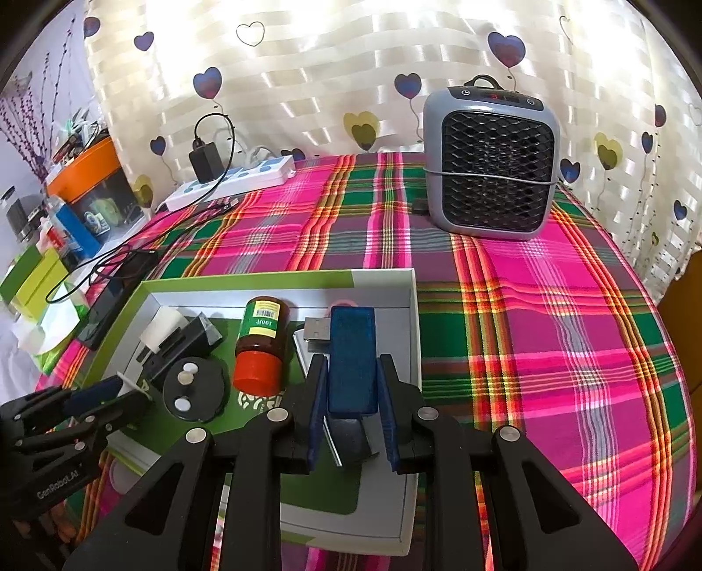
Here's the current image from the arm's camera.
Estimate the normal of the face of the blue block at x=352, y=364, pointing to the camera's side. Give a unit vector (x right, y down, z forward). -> (-0.01, -0.61, -0.79)
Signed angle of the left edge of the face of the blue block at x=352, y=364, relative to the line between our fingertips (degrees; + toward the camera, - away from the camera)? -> -1
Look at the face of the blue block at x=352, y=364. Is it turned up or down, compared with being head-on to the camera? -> up
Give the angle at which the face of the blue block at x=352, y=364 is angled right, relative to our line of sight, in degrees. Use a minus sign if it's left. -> 0
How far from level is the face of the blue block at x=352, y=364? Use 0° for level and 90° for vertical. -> 11 deg
